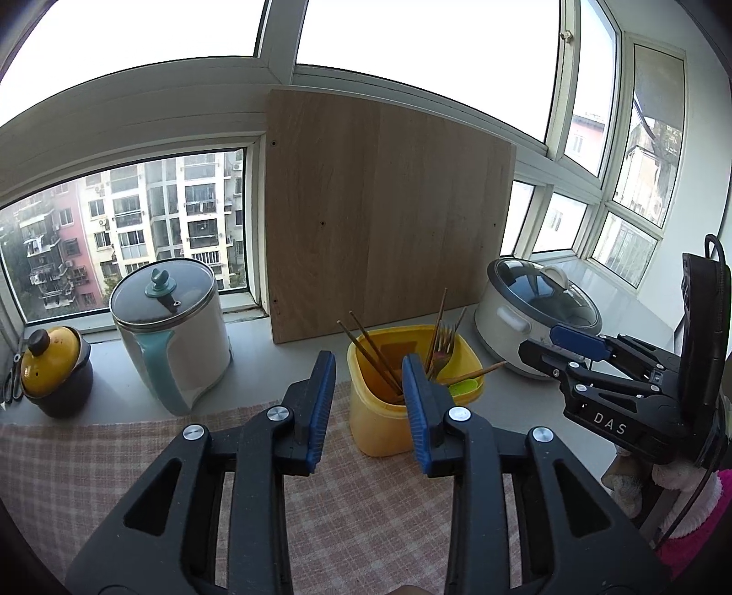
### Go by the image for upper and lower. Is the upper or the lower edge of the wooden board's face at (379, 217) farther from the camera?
lower

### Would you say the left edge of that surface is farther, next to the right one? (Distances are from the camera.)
no

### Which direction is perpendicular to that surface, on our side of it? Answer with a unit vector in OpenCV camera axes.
(0.45, 0.42, -0.79)

